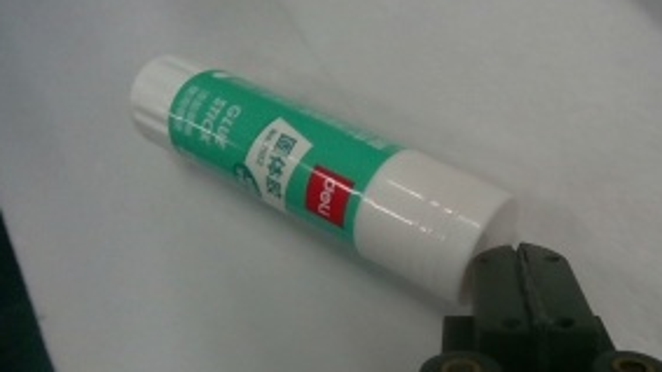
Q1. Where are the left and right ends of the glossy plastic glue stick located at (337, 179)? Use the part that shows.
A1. (134, 83) and (501, 257)

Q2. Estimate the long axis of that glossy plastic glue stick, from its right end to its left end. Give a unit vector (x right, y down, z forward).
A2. x=-0.77, y=-0.37, z=0.52

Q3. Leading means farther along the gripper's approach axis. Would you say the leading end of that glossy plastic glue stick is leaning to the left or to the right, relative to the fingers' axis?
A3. Left

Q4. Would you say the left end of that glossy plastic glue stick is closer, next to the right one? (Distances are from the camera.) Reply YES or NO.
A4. NO

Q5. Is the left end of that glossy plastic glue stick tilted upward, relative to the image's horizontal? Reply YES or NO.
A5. YES

